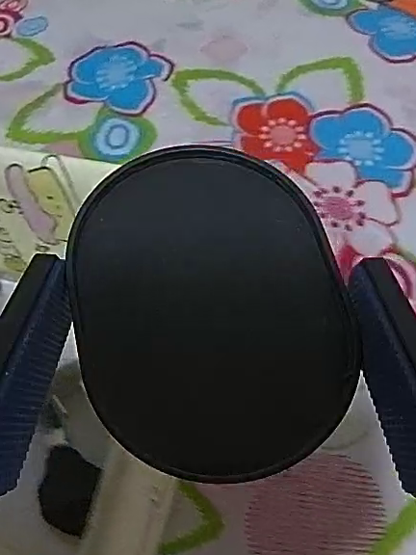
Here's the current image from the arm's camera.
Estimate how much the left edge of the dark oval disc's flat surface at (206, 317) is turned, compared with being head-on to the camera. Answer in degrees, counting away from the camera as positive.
3
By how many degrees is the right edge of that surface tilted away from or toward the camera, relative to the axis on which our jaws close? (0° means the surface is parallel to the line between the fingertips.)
toward by 3°
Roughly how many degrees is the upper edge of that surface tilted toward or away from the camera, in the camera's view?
away by 19°
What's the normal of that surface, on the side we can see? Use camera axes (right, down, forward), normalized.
[-0.04, -0.39, -0.92]
